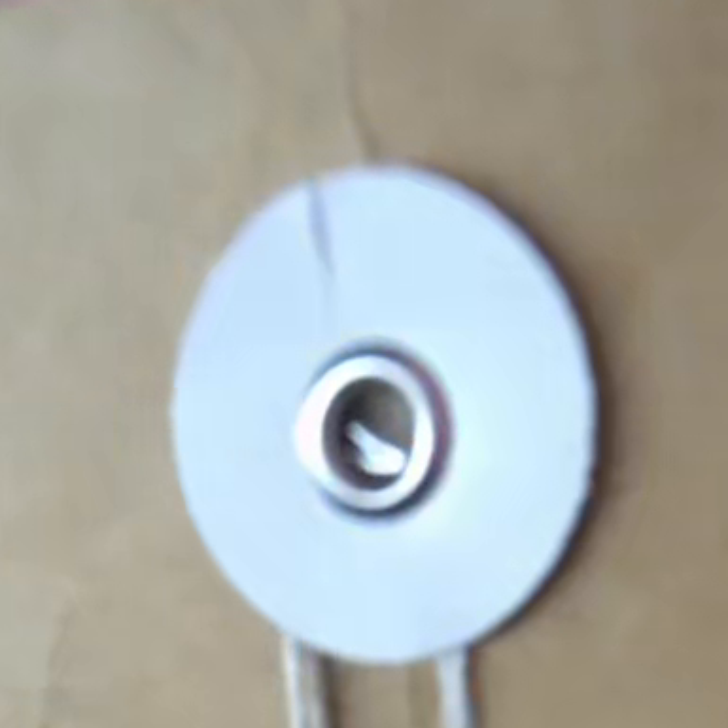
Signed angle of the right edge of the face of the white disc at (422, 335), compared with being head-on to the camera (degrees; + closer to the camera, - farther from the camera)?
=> 15
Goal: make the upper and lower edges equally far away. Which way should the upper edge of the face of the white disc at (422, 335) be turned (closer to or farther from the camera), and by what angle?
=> turn it 3 degrees farther from the camera
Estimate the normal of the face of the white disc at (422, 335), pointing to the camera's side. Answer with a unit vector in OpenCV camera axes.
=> [-0.30, 0.08, -0.95]
